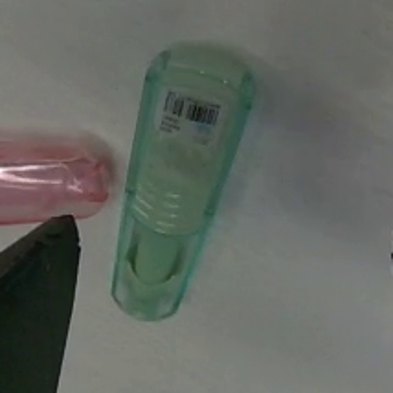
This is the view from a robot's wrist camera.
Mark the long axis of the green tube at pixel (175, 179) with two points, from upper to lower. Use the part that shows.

(207, 42) and (142, 320)

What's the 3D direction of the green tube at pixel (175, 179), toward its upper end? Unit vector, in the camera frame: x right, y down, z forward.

x=0.20, y=-0.81, z=-0.56

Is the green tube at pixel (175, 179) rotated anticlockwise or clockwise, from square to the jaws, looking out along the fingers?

Clockwise

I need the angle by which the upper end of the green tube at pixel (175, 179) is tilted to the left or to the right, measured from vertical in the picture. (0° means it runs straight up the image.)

Right by 13 degrees

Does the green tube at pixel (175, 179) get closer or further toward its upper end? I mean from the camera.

Closer

